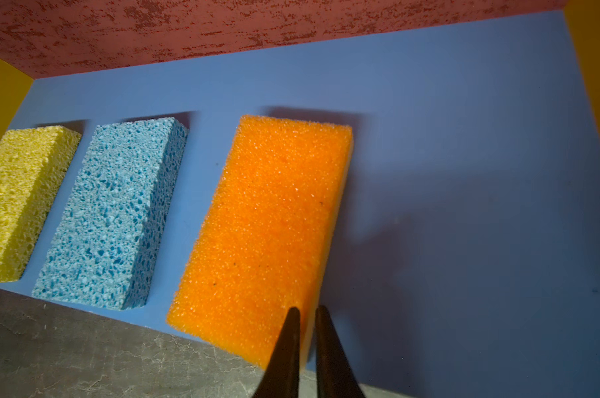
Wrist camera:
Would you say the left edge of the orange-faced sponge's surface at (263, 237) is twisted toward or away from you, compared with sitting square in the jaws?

Away from me

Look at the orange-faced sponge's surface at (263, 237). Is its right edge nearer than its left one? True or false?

True

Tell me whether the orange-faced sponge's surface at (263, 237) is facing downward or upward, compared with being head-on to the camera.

Upward

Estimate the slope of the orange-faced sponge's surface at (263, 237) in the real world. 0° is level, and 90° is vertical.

1°

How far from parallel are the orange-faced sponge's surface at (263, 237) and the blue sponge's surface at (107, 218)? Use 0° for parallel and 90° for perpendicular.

2°

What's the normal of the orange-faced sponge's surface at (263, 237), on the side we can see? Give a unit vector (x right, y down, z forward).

x=-0.23, y=-0.31, z=-0.92

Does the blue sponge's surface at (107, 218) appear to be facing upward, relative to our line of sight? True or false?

True

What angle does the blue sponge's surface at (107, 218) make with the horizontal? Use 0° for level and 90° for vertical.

1°

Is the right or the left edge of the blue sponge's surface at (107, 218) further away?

The left edge

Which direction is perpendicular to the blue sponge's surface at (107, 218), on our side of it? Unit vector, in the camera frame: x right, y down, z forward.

x=-0.26, y=-0.29, z=-0.92

